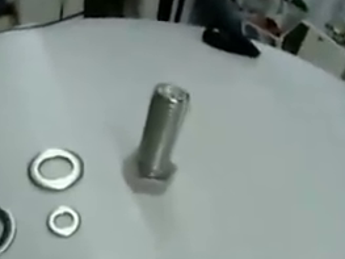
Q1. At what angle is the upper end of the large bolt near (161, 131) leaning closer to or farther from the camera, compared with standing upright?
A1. 2 degrees farther from the camera

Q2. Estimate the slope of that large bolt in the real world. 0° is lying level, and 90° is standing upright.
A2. 88 degrees

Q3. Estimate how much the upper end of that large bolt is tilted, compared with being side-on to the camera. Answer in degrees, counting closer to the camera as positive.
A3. 36

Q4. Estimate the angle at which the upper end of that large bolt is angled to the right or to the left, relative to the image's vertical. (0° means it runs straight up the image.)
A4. 15 degrees to the right

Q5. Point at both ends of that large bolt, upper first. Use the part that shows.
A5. (173, 84) and (147, 178)

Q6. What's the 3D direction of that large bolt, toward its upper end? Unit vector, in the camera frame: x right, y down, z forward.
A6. [0.26, -0.79, -0.55]

